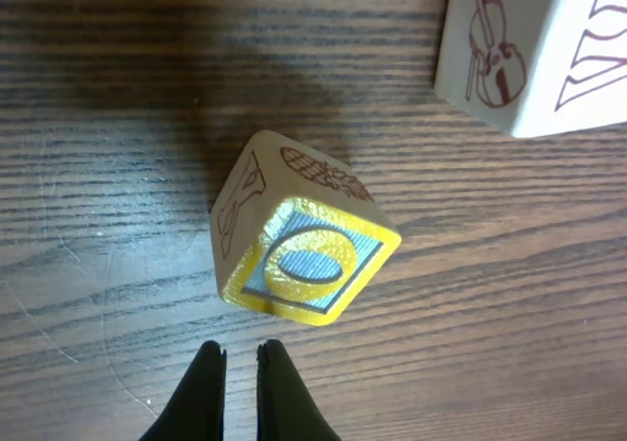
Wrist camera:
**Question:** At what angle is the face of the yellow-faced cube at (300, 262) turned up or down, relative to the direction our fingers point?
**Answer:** Down by 6°

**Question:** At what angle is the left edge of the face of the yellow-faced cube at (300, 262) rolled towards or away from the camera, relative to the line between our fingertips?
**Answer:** Towards the camera by 3°

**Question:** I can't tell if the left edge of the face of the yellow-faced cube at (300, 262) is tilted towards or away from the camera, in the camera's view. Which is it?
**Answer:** Towards the camera

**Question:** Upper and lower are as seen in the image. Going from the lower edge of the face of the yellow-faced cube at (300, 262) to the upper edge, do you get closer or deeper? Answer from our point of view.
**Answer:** Closer

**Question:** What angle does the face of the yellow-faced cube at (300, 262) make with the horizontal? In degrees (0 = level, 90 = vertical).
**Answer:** 4°

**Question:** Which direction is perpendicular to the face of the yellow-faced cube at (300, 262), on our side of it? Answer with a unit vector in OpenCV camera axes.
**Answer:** (0.21, 0.53, -0.82)

